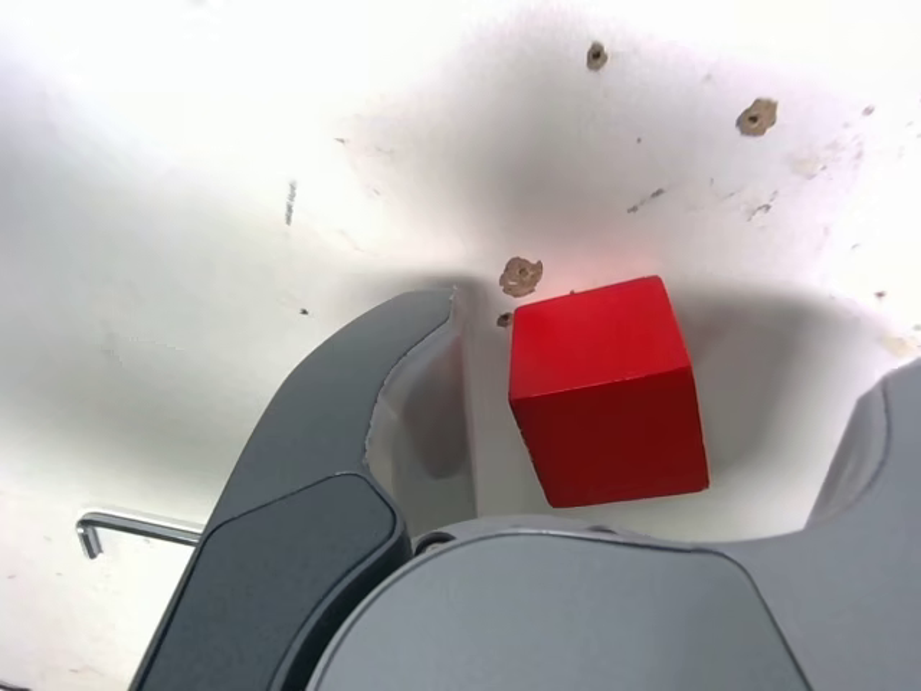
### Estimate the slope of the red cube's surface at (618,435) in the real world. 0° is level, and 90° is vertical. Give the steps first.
Normal (right, down, forward): (-0.08, 0.52, -0.85)
Up: (-0.10, 0.57, -0.81)
Result: 4 degrees

